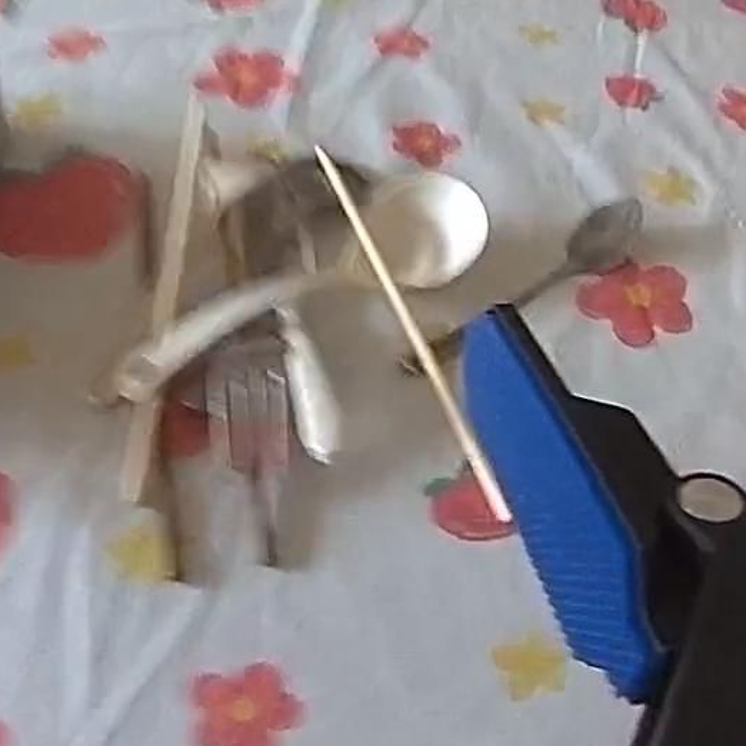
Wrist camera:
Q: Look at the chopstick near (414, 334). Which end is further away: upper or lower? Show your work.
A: Ends: lower (507, 523); upper (317, 146)
Axis, upper to lower (right, down, forward): (0.36, 0.79, -0.49)
Result: The upper end
